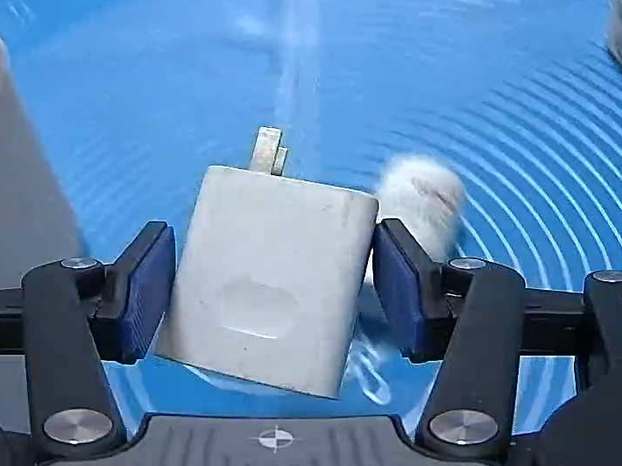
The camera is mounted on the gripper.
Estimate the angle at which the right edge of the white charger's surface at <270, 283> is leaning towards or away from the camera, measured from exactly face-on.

7 deg towards

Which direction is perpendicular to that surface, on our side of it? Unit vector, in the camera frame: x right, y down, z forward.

[-0.06, -0.20, -0.98]

